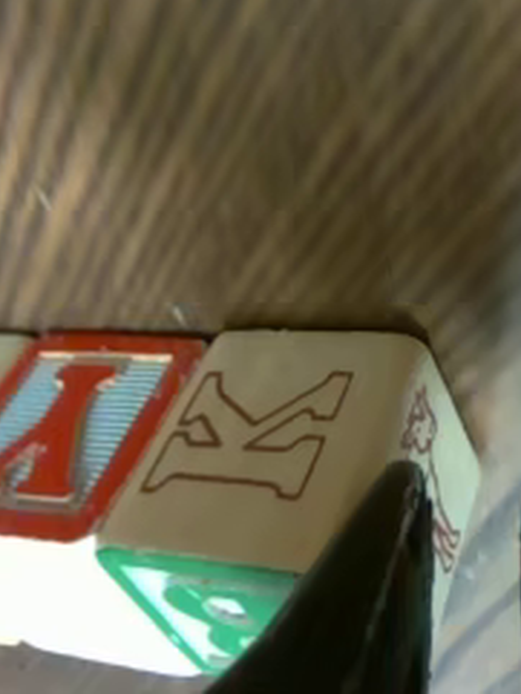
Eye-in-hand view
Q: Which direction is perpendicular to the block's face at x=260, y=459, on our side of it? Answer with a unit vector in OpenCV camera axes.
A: [-0.39, -0.67, -0.64]
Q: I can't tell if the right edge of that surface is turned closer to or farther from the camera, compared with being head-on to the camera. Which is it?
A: Closer.
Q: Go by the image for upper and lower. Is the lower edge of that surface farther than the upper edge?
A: Nope.
